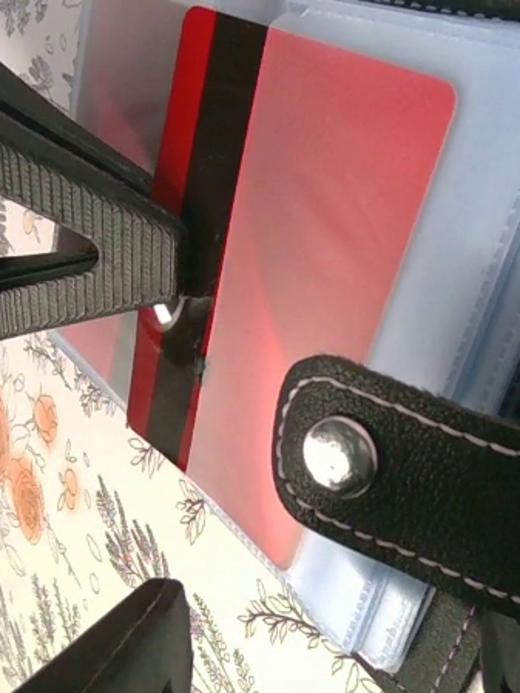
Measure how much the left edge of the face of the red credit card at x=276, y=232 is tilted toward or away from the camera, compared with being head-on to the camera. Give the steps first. Normal (right, down, forward): x=-0.76, y=0.09, z=-0.64
Result: Away by 48 degrees.
